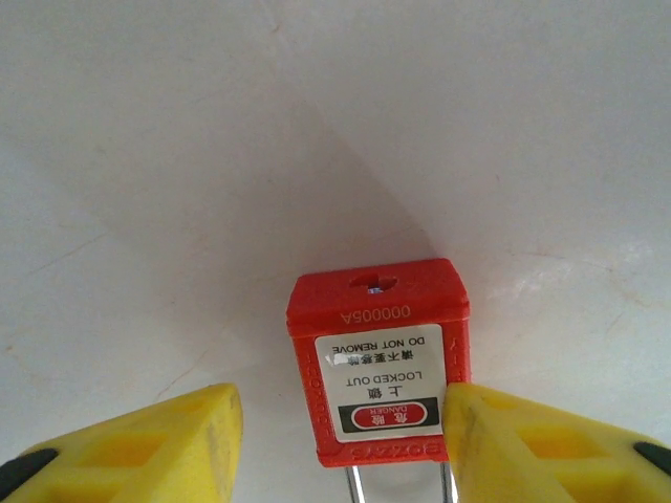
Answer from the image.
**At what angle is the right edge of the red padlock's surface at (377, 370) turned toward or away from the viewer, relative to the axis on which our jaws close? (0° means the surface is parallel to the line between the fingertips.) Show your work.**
Normal (right, down, forward): (-0.05, 0.37, -0.93)
Line between the fingertips: (1.00, -0.02, -0.02)
Result: toward the viewer by 3 degrees

